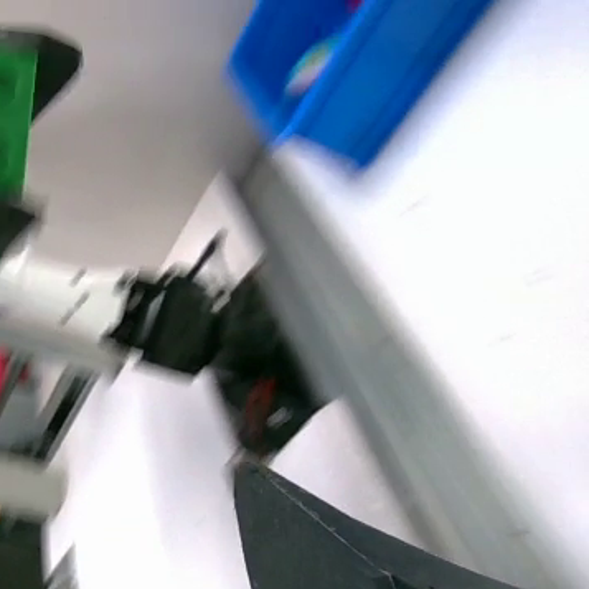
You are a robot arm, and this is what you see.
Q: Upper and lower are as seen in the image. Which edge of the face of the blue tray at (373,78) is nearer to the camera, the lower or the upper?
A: Upper.
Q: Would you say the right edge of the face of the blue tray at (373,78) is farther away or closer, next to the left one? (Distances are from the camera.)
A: Farther away.
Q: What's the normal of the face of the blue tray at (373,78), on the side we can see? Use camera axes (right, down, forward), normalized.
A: x=0.34, y=0.59, z=-0.73
